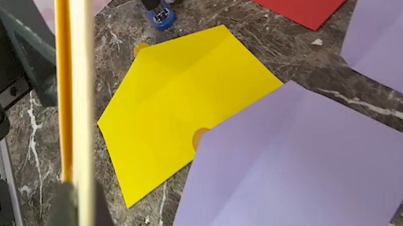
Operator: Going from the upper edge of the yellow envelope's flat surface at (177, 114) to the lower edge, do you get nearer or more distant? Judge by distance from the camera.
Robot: nearer
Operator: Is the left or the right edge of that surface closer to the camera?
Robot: right
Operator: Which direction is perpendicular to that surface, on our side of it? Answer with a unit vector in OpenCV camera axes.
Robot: x=-0.38, y=-0.49, z=-0.78
